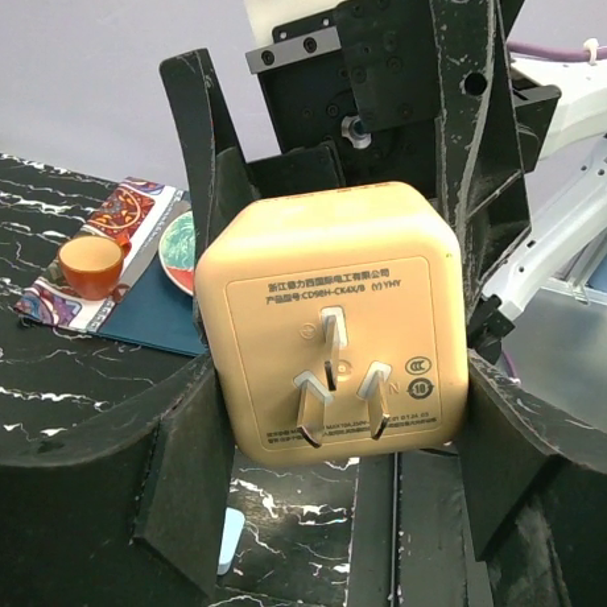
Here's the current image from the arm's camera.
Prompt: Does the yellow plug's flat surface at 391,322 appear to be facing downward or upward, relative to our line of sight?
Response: Down.

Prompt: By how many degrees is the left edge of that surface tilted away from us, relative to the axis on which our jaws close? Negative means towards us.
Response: -1

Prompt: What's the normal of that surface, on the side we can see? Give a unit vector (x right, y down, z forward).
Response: [-0.07, 0.36, -0.93]

